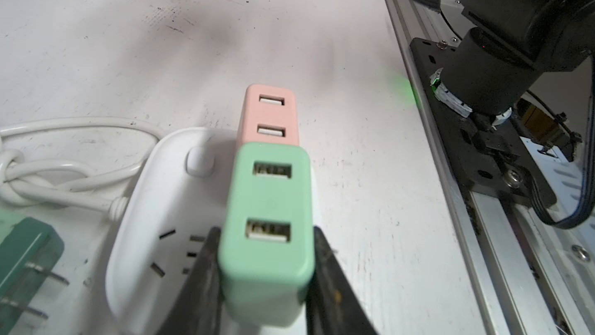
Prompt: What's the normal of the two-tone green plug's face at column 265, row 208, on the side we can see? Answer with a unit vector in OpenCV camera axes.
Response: x=0.13, y=-0.51, z=-0.85

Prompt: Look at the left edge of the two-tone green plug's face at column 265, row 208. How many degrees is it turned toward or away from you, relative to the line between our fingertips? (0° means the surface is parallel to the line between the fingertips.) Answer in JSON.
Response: {"direction": "toward", "degrees": 2}

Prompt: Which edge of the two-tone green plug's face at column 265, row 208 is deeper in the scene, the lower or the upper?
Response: upper

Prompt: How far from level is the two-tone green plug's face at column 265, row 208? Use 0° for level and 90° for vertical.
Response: 8°

